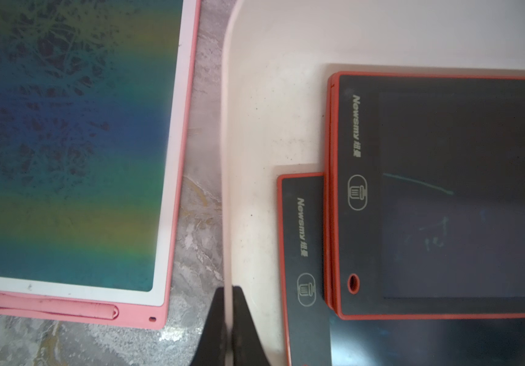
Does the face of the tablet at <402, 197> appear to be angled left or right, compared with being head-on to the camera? Right.
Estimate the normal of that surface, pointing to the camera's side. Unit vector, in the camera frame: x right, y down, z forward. (0.19, -0.04, -0.98)
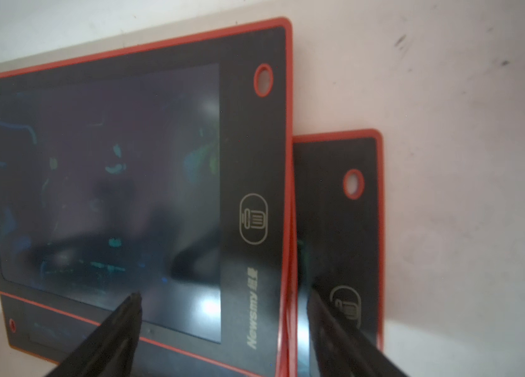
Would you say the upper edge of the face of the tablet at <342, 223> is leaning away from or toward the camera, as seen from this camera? Toward.
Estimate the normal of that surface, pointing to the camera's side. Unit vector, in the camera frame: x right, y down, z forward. (-0.11, 0.12, -0.99)
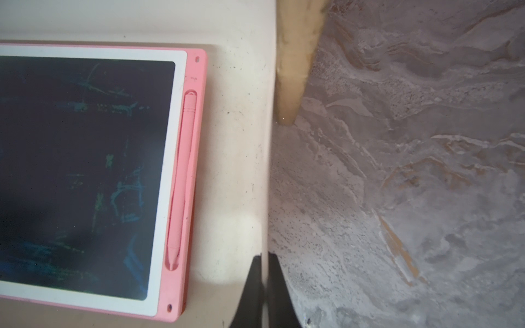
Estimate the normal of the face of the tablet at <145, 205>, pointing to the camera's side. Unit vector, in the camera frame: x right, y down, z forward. (-0.07, -0.13, -0.99)
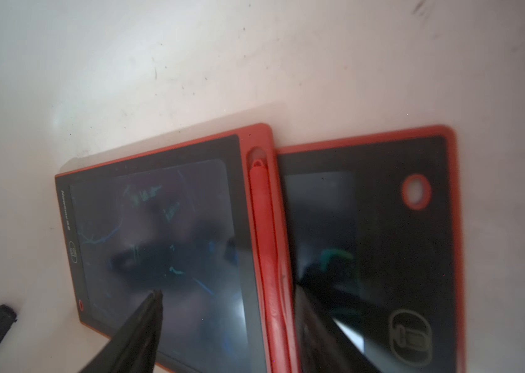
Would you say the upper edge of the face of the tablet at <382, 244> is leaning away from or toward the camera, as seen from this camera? Toward.
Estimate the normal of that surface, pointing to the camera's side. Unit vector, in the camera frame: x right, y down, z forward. (-0.34, 0.15, -0.93)
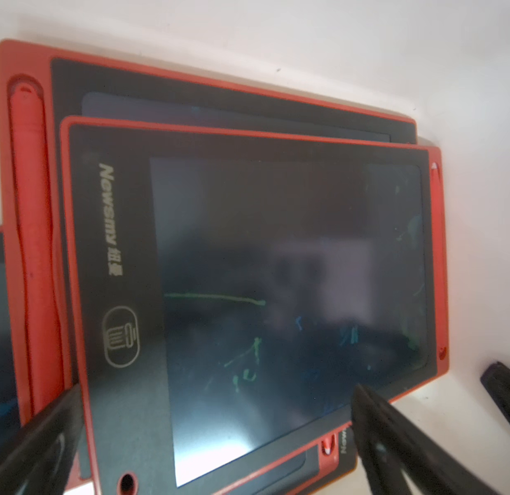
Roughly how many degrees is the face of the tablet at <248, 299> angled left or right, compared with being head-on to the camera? 33° right.
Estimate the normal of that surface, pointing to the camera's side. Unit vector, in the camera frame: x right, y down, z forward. (0.55, 0.02, -0.83)
